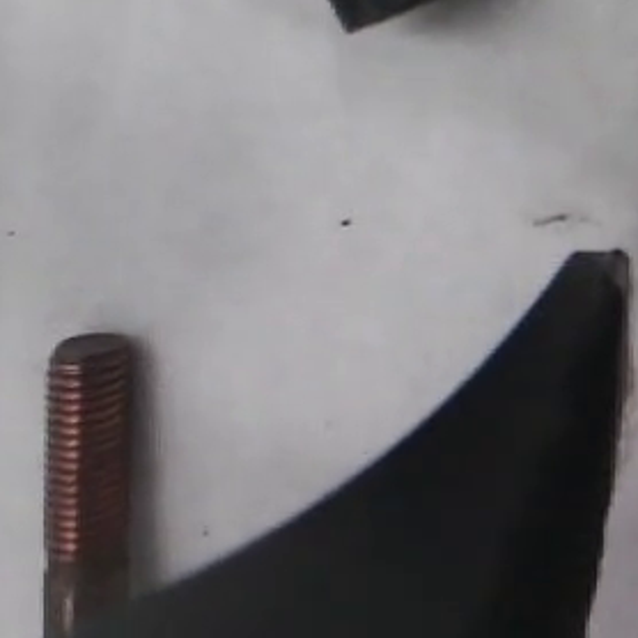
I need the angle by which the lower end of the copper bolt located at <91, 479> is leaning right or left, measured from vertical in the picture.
2° left.
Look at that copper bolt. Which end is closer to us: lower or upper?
The upper end.
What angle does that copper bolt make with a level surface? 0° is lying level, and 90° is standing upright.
3°.
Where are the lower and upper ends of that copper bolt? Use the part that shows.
<86, 633> and <97, 334>
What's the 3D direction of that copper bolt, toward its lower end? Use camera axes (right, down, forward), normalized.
[-0.03, 0.93, 0.37]
